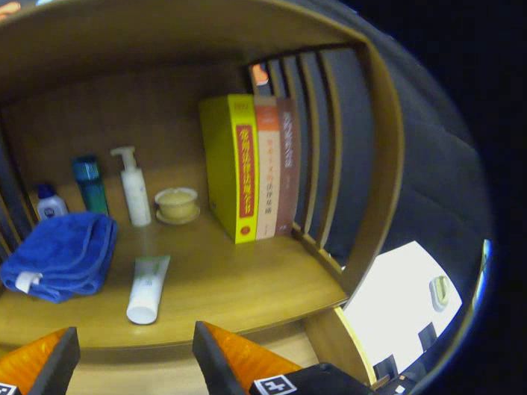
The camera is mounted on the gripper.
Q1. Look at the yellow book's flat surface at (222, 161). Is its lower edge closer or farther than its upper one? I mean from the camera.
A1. Farther.

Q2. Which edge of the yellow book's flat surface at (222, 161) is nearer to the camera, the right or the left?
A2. Right.

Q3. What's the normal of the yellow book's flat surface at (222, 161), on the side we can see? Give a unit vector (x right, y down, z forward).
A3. (-0.86, 0.15, -0.49)

